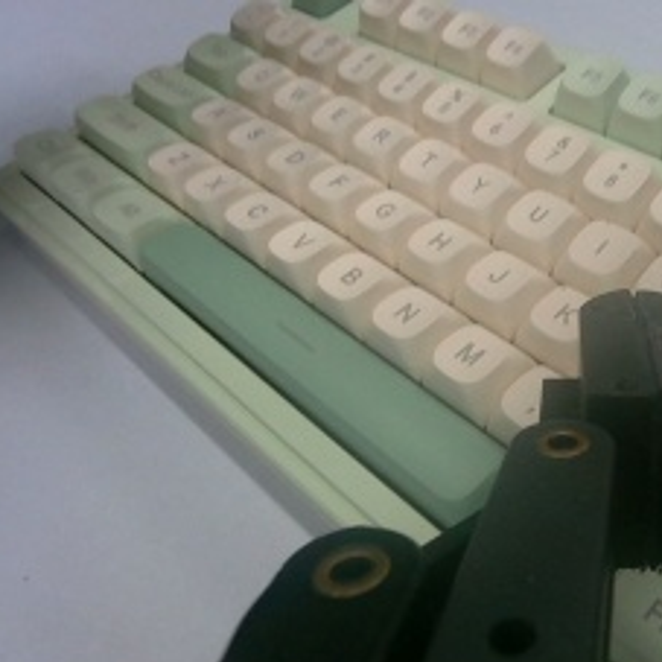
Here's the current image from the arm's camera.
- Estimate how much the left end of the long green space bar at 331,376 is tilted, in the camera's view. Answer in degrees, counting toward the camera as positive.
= -46
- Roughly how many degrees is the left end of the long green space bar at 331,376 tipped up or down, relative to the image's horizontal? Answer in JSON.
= {"direction": "up", "degrees": 38}
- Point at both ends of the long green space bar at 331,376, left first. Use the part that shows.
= 151,233 and 486,498
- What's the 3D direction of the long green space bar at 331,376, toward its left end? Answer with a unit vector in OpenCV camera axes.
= (-0.56, -0.45, 0.69)
